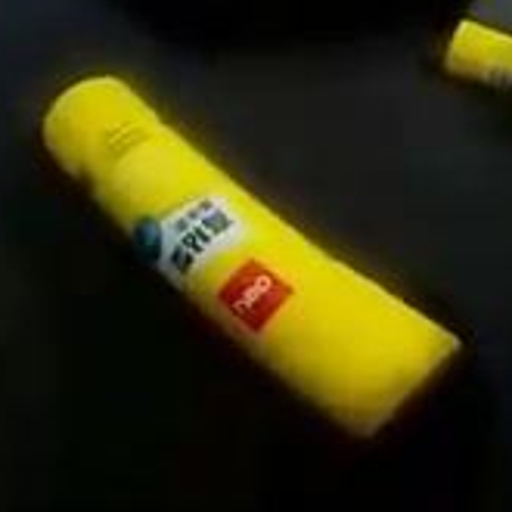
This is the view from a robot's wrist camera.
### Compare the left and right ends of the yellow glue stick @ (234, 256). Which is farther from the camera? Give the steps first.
Ends: right (428, 386); left (60, 97)
Axis, left to right (right, down, forward): [0.71, 0.58, -0.40]
Result: The left end

